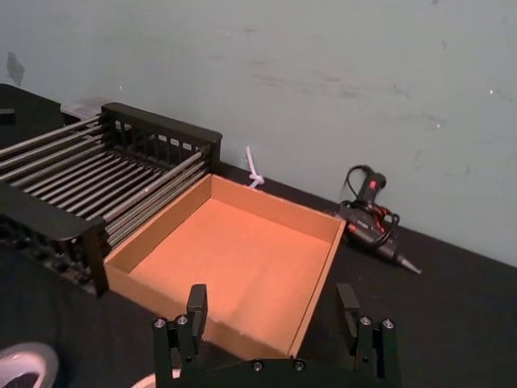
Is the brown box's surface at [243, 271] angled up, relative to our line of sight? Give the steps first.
Normal (right, down, forward): (0.11, -0.83, -0.55)
Result: yes

